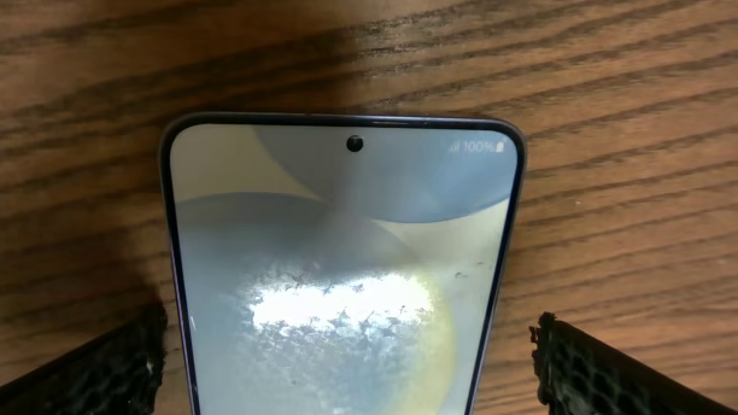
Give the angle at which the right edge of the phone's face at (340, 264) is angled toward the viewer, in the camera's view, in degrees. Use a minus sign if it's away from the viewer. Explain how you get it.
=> Normal (right, down, forward): [0.18, 0.37, -0.91]
Result: -8
